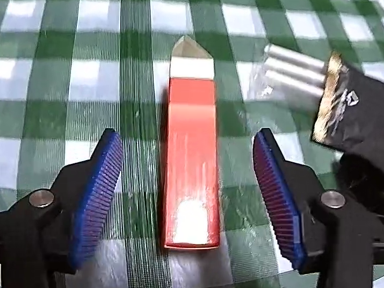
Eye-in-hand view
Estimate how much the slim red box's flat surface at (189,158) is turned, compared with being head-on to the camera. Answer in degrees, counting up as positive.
19

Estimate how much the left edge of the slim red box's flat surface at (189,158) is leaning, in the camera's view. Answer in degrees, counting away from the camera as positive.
-8

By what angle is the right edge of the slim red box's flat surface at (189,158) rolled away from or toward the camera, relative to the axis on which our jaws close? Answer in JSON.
{"direction": "away", "degrees": 6}

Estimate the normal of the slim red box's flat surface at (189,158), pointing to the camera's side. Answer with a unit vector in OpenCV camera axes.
[0.13, -0.37, -0.92]

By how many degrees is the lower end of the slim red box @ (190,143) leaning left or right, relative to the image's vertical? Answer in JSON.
{"direction": "none", "degrees": 0}

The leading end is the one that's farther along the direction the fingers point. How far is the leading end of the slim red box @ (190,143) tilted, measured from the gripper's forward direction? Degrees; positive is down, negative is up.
-37

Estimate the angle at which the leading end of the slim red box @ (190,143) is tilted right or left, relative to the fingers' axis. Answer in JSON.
{"direction": "none", "degrees": 0}

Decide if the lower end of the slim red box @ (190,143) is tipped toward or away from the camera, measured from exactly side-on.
toward

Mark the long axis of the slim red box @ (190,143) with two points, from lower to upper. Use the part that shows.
(190,250) and (189,36)

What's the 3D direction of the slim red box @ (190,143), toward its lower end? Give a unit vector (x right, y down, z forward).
[0.01, 0.93, -0.37]

